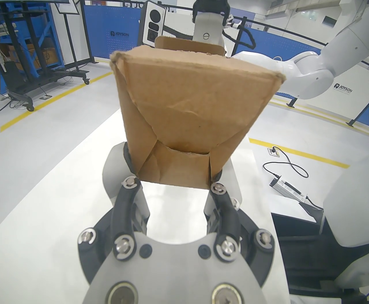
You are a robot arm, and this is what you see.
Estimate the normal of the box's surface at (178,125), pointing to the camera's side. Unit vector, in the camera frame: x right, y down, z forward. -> [-0.05, 0.70, -0.71]
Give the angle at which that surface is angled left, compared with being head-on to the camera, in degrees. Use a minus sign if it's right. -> 5
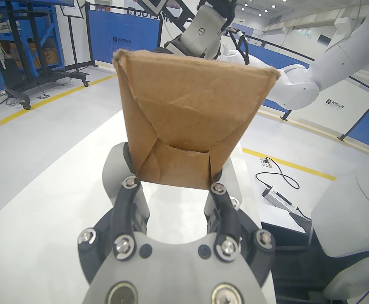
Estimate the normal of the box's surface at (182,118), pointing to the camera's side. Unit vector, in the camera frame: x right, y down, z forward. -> [-0.02, 0.61, -0.79]
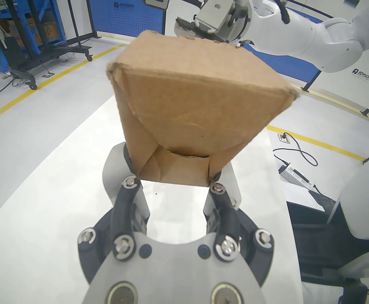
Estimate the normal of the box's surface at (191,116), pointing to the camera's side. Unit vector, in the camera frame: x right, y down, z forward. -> [-0.04, 0.78, -0.62]
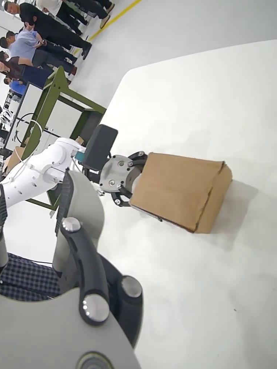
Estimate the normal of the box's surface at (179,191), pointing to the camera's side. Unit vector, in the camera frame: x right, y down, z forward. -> [-0.29, -0.21, -0.93]
